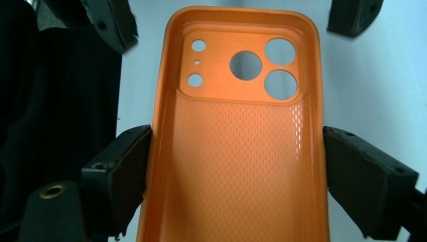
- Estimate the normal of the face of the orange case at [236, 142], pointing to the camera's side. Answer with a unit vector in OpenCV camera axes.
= x=-0.03, y=-0.21, z=-0.98
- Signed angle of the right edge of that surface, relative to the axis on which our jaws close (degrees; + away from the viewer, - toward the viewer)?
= -2
